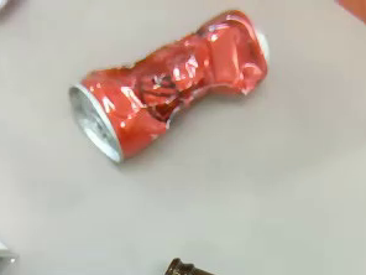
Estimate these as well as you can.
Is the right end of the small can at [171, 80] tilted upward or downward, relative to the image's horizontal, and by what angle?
Up by 29°
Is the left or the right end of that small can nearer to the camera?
Left
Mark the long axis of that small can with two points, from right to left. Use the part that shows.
[262, 34] and [84, 133]
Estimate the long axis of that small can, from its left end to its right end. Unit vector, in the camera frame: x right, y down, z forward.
(0.74, -0.49, 0.46)
